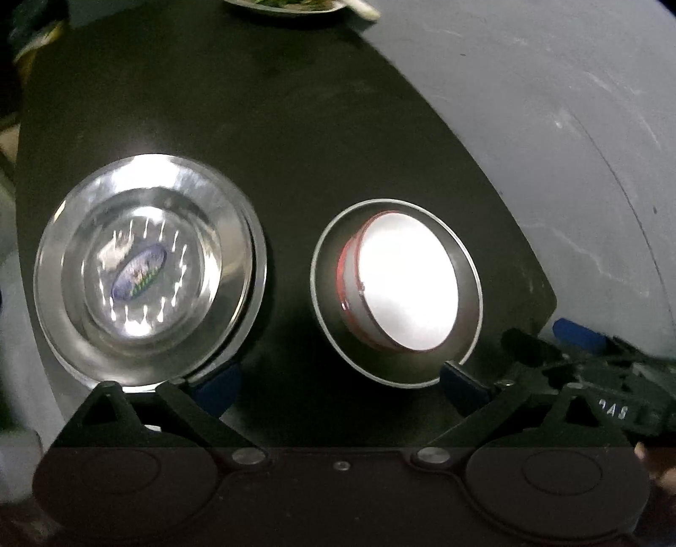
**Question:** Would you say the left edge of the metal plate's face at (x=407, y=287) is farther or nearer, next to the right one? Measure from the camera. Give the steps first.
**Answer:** Normal (right, down, forward): (0.44, -0.29, -0.85)
Result: nearer

